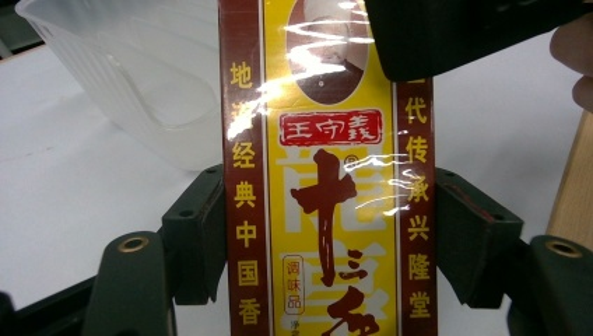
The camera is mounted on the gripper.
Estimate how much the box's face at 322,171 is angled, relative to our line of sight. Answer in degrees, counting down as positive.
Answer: 2
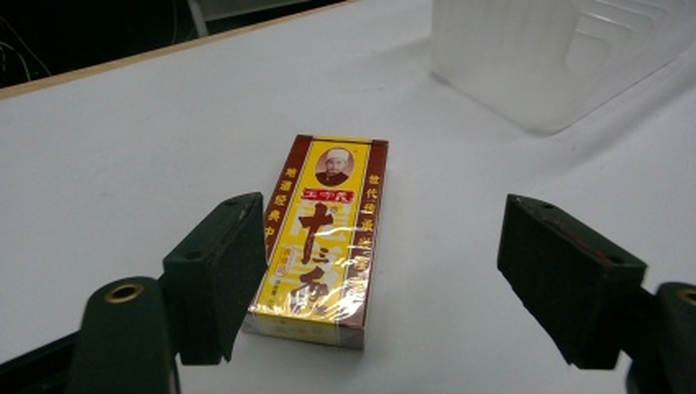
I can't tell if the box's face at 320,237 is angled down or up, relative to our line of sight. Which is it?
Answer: Up.
